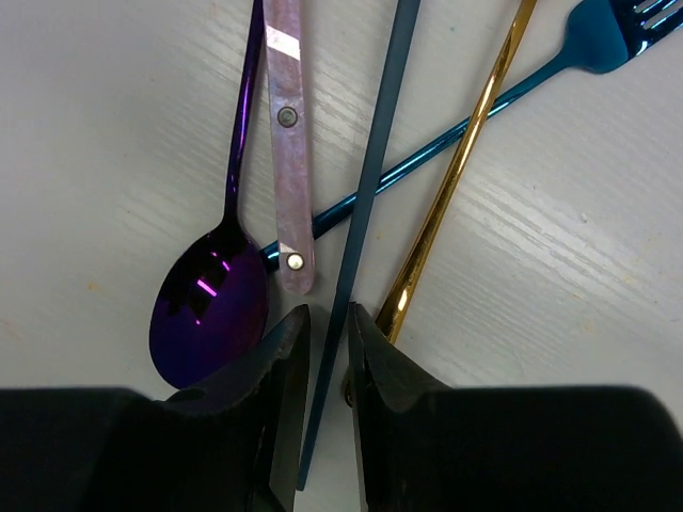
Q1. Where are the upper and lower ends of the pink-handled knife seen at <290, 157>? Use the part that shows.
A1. <282, 0> and <298, 294>

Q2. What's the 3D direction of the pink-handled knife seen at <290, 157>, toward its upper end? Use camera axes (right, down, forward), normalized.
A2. (-0.03, -0.97, -0.23)

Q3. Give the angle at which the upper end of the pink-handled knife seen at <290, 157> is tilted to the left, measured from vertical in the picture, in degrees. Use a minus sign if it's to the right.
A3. 3

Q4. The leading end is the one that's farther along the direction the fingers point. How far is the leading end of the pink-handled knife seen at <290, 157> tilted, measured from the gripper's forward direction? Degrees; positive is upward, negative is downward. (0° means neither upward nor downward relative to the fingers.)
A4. 54

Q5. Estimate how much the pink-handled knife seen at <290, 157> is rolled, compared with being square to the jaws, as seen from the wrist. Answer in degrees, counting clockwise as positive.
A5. -1

